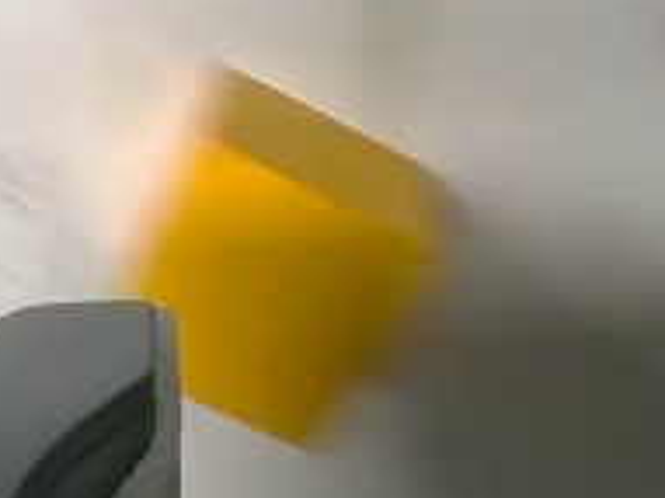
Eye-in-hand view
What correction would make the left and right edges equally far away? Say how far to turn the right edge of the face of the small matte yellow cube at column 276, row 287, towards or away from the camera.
Turn it away from the camera by 3 degrees
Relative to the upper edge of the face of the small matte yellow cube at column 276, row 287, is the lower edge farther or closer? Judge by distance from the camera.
Farther
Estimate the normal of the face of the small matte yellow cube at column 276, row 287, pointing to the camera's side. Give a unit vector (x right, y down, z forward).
x=-0.02, y=0.40, z=-0.92
